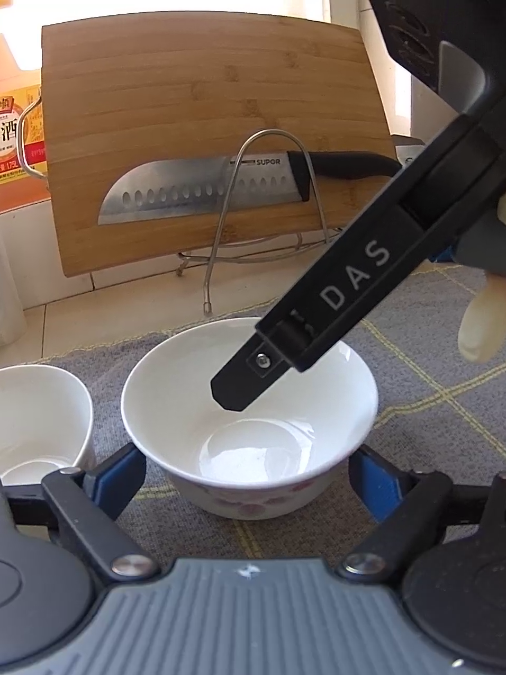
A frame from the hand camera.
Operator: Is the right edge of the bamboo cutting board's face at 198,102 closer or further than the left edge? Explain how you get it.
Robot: Normal (right, down, forward): [0.37, 0.10, -0.92]
Result: further
